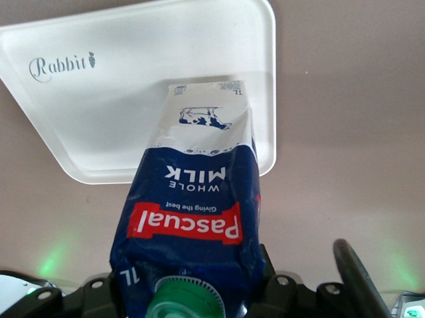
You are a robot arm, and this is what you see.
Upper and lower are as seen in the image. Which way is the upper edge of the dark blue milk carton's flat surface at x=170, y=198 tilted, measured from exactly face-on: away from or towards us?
away from us
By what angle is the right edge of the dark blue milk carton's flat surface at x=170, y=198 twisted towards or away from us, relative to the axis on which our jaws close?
1 degree towards us
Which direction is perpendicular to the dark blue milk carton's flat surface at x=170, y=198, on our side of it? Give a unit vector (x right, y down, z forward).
x=-0.02, y=-0.77, z=-0.64
